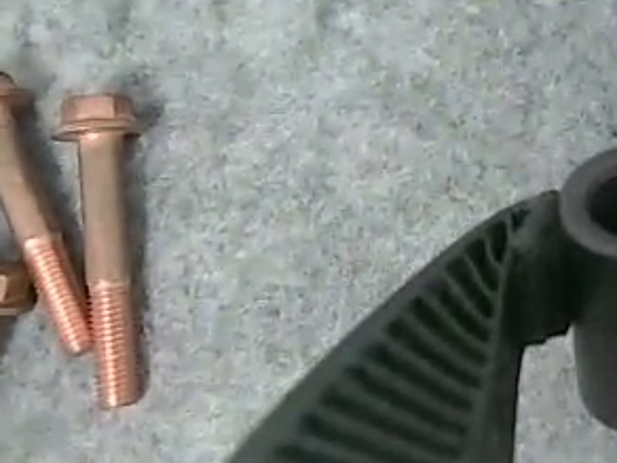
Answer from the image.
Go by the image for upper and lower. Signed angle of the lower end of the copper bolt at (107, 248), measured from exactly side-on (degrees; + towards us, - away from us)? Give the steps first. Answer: Ends: lower (120, 406); upper (94, 95)
Axis, upper to lower (right, down, forward): [0.13, 0.99, -0.03]
Result: 2
